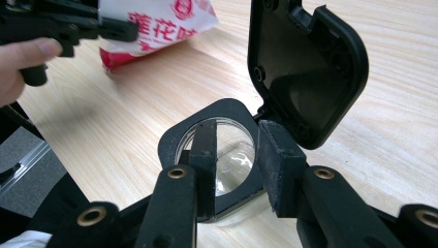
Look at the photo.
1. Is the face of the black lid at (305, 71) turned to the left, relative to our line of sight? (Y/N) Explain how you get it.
Normal (right, down, forward): (-0.89, 0.43, -0.17)
Result: Y
